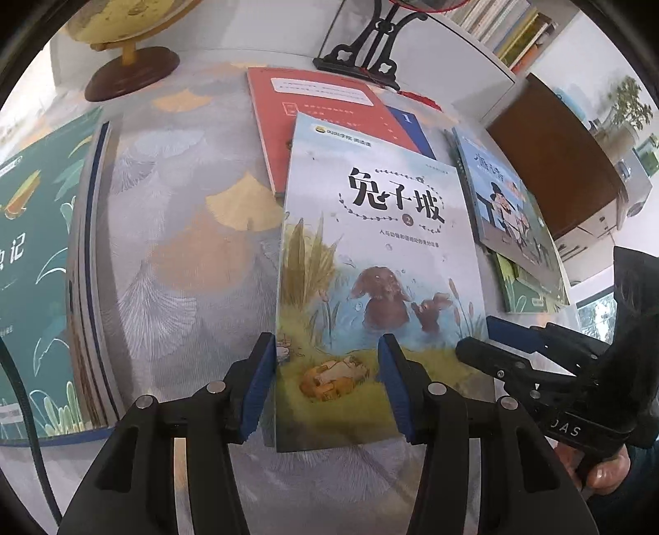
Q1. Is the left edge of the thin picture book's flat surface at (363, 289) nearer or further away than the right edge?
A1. Nearer

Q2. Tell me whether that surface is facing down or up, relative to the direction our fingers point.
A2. Up

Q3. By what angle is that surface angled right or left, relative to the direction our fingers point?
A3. Right by 23 deg

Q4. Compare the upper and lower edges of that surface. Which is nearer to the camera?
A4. Lower

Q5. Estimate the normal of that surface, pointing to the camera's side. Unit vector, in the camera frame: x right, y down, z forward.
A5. [0.35, -0.35, -0.87]

